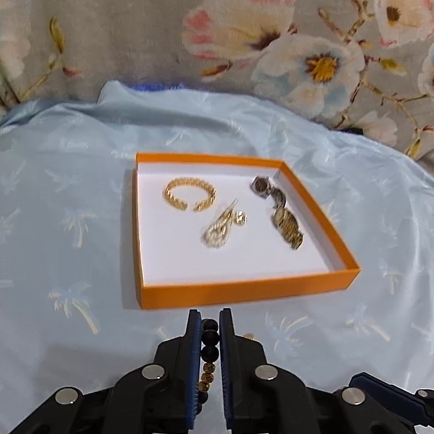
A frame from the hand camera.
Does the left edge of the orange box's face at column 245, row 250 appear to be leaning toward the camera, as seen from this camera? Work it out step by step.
Normal (right, down, forward): x=0.19, y=-0.75, z=-0.63
Result: Yes
